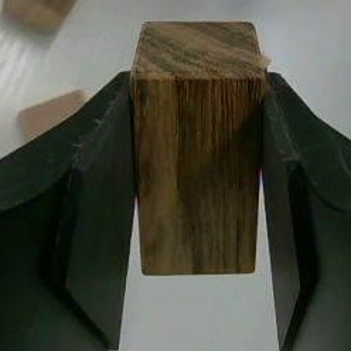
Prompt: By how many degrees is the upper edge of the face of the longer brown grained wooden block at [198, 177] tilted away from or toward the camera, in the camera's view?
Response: 38° toward the camera.

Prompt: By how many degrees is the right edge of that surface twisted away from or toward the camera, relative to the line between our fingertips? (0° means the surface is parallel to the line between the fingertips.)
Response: 2° away from the camera.

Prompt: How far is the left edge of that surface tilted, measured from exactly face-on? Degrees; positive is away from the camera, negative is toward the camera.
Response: 0

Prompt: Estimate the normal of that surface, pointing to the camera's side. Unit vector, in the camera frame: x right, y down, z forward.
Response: x=-0.04, y=0.61, z=-0.79

